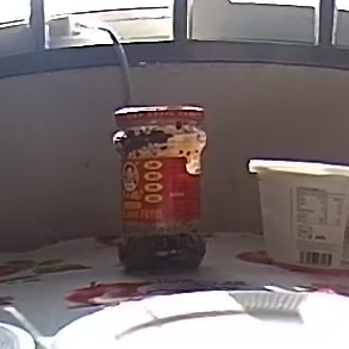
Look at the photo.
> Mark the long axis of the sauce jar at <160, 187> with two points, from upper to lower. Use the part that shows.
<156, 106> and <165, 270>
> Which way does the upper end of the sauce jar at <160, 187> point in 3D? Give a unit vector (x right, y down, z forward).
x=-0.05, y=-1.00, z=-0.08
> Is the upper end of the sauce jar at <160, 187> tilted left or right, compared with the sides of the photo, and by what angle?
3° left
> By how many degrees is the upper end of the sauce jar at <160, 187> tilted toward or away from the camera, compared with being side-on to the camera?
6° toward
